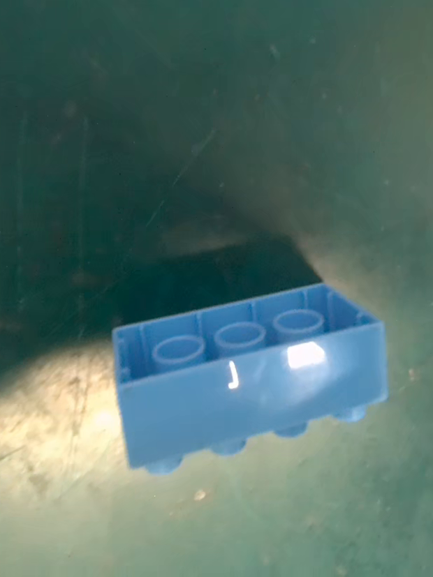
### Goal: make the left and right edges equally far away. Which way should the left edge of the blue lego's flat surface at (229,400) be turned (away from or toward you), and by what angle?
turn it 15° away from me

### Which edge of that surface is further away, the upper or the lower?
lower

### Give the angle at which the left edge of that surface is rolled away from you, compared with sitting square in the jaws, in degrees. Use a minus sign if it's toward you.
-11

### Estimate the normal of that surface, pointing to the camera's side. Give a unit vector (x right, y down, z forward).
x=0.20, y=0.25, z=-0.95

